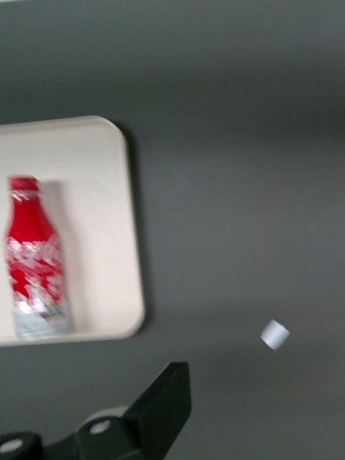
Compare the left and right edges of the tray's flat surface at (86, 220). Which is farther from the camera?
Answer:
the left edge
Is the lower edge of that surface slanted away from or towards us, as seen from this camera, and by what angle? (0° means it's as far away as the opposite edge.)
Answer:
0°
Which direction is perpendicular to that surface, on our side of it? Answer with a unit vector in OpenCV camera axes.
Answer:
[-0.42, 0.02, -0.91]
